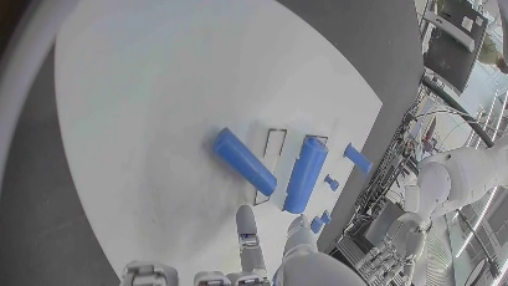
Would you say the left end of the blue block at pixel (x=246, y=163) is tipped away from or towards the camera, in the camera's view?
towards
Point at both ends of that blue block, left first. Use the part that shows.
(x=217, y=136) and (x=273, y=190)
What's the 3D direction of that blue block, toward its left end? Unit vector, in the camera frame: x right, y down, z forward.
(-0.65, -0.59, -0.48)
